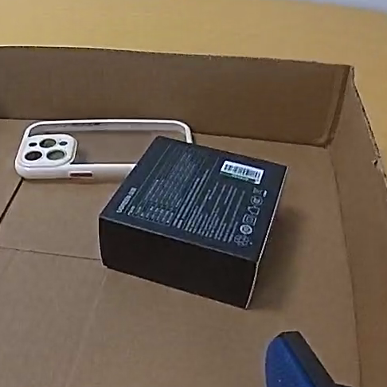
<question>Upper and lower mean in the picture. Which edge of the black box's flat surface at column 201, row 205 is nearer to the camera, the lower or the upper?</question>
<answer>Lower</answer>
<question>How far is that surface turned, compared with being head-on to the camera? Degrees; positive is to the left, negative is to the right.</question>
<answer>-6</answer>
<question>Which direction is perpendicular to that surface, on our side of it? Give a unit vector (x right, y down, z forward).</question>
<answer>[0.06, -0.76, -0.64]</answer>
